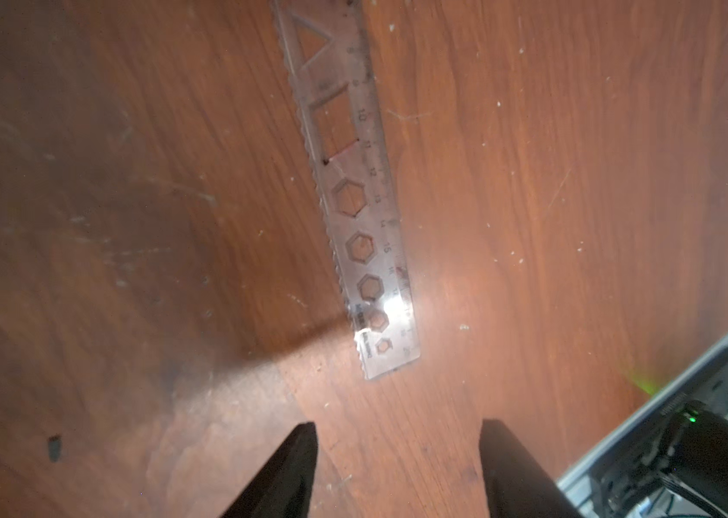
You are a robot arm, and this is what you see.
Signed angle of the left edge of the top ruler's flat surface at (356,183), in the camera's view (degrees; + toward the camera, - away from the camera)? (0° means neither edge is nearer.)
13

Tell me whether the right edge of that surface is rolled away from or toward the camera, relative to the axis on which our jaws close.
Away.

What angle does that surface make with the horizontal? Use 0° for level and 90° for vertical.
0°.

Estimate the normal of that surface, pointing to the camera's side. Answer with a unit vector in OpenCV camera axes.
x=0.26, y=0.22, z=-0.94

